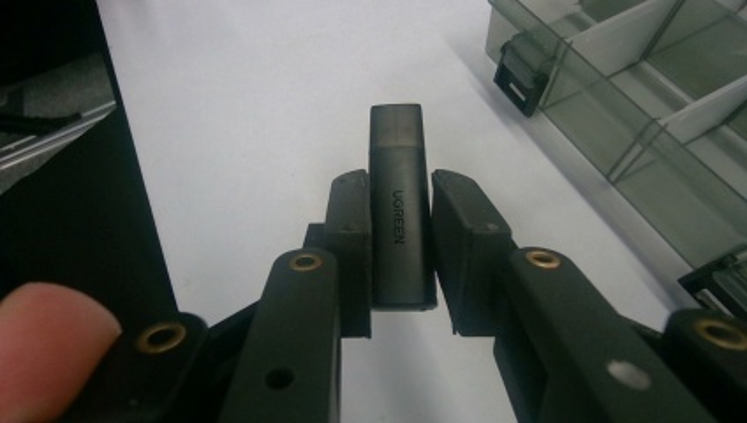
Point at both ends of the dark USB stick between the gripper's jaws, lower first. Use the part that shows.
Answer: (403, 309) and (397, 105)
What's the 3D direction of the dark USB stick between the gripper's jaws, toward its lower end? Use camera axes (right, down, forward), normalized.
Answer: x=0.00, y=0.90, z=-0.44
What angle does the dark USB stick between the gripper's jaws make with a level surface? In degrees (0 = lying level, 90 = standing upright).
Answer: 0 deg
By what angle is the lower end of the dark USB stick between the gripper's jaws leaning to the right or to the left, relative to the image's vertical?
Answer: To the right by 2 deg
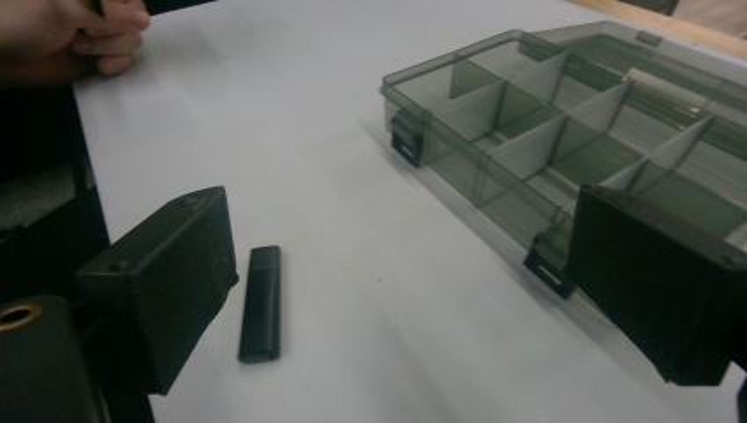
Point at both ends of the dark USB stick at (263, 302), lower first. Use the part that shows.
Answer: (261, 362) and (265, 245)
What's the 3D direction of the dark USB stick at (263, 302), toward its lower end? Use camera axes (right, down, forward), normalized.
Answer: x=0.16, y=0.72, z=-0.67
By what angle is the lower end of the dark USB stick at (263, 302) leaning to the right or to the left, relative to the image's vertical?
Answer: To the left by 2 deg
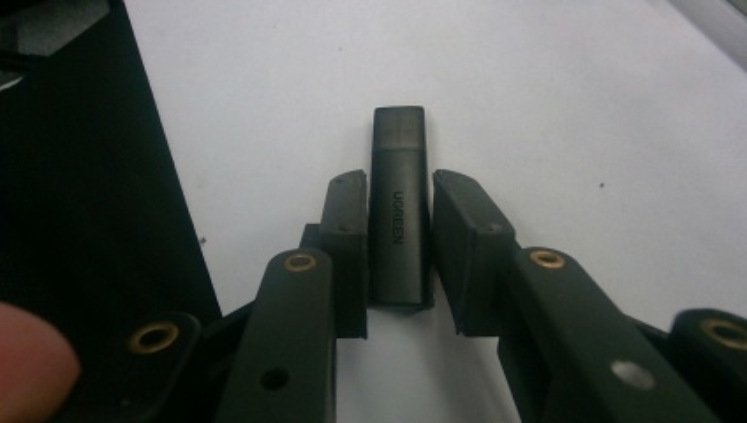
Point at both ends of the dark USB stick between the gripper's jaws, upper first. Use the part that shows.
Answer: (397, 107) and (400, 309)
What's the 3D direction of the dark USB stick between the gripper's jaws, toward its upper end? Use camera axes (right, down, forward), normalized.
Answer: x=0.01, y=-0.94, z=0.34
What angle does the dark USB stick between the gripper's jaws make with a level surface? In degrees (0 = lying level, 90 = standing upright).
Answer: 1 deg
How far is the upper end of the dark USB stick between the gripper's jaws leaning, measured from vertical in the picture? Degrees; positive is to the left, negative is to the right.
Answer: 1
